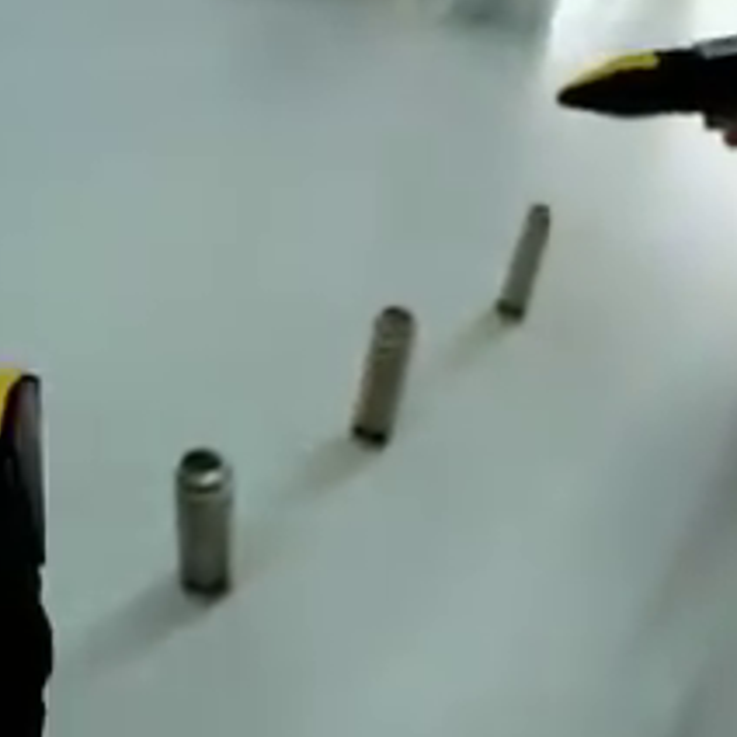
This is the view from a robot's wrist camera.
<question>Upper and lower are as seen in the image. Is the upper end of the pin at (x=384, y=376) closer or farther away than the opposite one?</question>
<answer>Closer.</answer>
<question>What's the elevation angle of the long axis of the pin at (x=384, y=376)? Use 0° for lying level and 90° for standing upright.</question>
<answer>88 deg.</answer>
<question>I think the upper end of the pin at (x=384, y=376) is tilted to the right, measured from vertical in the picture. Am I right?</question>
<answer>Yes.</answer>
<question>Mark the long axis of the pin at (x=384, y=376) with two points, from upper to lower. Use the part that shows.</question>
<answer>(x=399, y=307) and (x=369, y=443)</answer>
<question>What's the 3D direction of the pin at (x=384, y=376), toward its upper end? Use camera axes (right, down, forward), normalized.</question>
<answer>[0.16, -0.73, -0.66]</answer>
